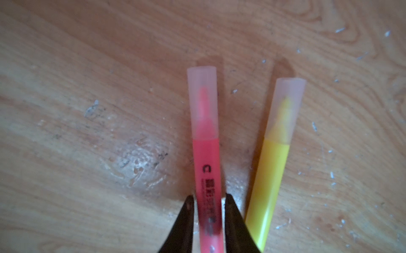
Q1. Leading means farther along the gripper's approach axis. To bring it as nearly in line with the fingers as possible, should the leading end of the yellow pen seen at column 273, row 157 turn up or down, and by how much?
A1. turn it 70° down

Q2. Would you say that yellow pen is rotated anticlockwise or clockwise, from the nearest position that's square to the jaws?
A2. clockwise

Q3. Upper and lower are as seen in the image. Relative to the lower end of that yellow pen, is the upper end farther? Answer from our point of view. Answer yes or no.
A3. no

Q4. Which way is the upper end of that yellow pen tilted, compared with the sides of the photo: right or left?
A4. right

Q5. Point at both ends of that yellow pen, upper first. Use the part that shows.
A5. column 292, row 77 and column 252, row 246

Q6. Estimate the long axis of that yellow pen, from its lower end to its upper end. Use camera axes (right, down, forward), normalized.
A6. (0.18, -0.97, -0.15)

